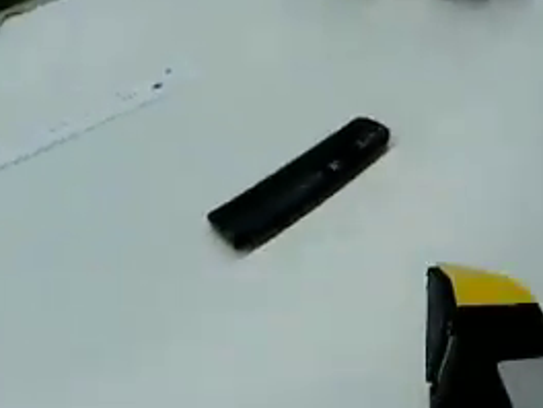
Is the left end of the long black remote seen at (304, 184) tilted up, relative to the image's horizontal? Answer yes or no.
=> No.
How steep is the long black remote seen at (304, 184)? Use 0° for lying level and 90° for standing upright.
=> 0°.
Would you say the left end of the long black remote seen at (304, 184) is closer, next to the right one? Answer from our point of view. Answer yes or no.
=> Yes.
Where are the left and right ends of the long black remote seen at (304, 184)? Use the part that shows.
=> (219, 238) and (385, 125)
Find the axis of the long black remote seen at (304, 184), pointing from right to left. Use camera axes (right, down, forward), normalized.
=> x=-0.78, y=0.51, z=-0.36
